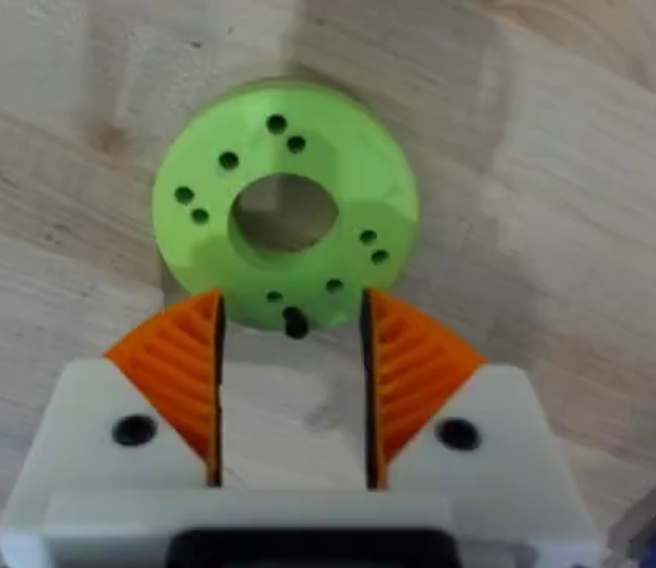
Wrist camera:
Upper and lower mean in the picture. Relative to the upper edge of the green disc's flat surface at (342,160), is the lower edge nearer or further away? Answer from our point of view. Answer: Further away.
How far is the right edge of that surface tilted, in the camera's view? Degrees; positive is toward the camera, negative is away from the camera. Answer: -4
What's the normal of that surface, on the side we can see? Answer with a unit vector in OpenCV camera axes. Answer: [0.04, 0.50, -0.87]
